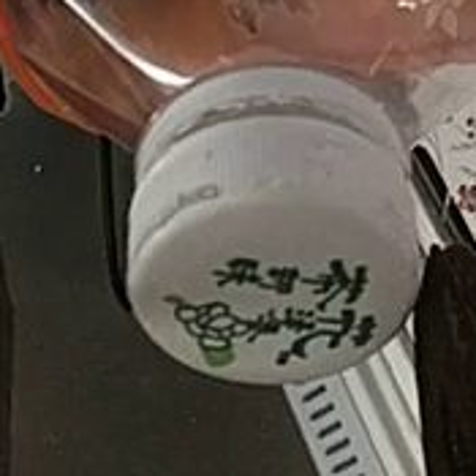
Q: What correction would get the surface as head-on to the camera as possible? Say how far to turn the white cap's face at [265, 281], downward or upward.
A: turn it 42° up
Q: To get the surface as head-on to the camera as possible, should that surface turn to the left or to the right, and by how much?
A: turn it 3° left
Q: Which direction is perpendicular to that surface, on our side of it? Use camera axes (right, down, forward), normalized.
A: (0.02, 0.63, -0.78)
